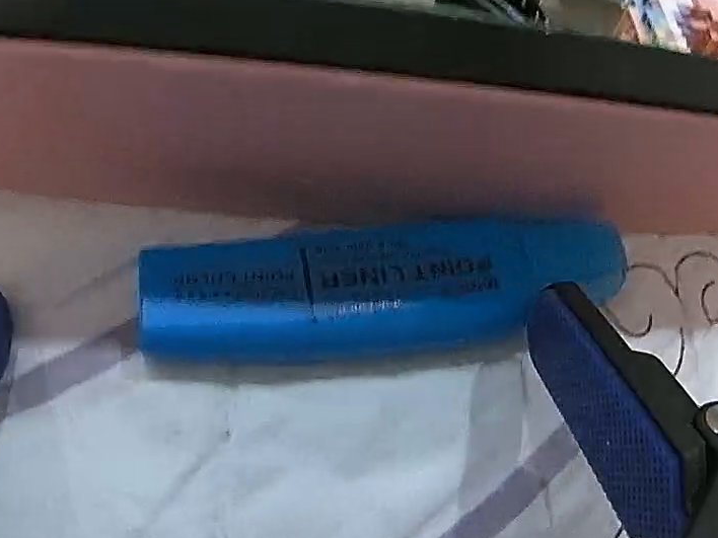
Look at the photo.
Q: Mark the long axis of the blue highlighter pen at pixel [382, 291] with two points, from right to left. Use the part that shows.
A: [623, 245] and [137, 316]
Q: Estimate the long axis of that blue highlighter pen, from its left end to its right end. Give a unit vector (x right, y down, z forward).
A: x=0.95, y=-0.11, z=0.28
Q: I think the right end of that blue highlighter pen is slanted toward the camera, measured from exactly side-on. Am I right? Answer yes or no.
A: No.
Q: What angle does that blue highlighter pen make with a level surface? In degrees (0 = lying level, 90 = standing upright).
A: 2°.
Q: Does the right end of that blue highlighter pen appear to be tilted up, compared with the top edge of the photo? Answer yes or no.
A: Yes.
